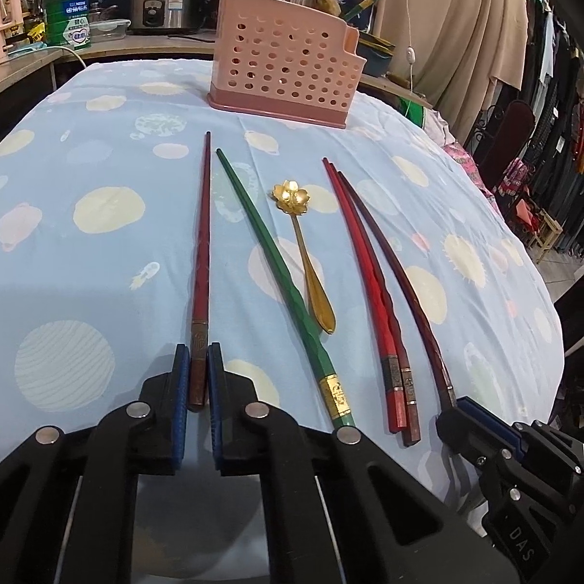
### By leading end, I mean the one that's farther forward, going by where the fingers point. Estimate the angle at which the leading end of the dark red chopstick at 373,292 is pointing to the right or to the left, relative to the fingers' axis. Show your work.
Ends: upper 324,158; lower 397,432
Axis, lower to upper (right, down, forward): x=-0.07, y=-0.80, z=0.59
Fingers: x=-0.31, y=-0.32, z=0.90
Result: right by 9 deg

